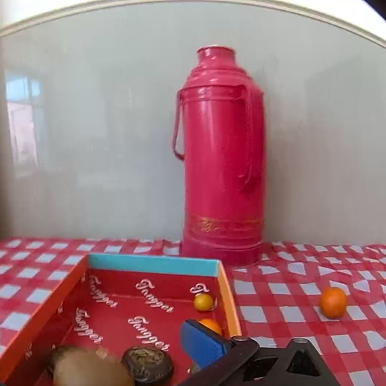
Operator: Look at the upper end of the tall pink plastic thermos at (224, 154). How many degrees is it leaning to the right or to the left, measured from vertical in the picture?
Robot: left by 2°
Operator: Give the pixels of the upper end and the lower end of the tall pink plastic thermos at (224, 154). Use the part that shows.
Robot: (211, 46) and (221, 264)
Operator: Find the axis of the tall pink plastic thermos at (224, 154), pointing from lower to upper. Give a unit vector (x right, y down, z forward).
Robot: [0.00, -0.98, -0.18]
